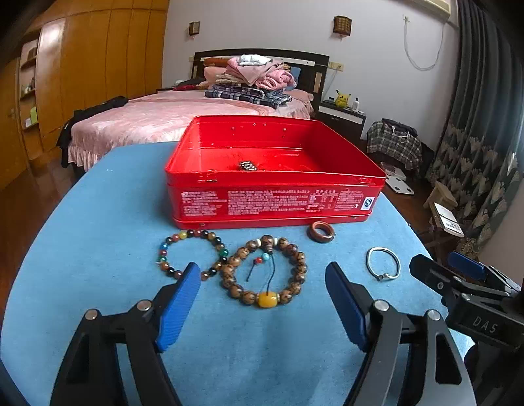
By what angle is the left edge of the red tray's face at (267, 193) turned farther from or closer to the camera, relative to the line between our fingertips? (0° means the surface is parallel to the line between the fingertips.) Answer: 9° closer.
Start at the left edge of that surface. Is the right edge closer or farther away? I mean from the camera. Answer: Farther away.
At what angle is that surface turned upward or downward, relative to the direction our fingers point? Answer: 25° down.
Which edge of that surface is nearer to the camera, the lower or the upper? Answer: Upper.
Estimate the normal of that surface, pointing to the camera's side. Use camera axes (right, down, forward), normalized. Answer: [0.16, 0.60, -0.79]
